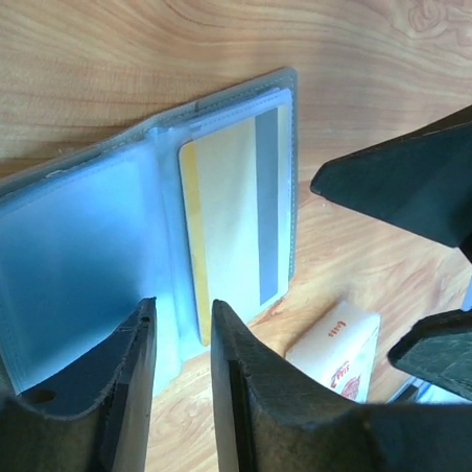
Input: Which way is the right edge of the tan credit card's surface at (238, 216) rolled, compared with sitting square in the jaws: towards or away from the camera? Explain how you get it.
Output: Normal (right, down, forward): (0.77, 0.30, -0.57)
Line between the fingertips: (0.99, 0.02, 0.12)
Result: away
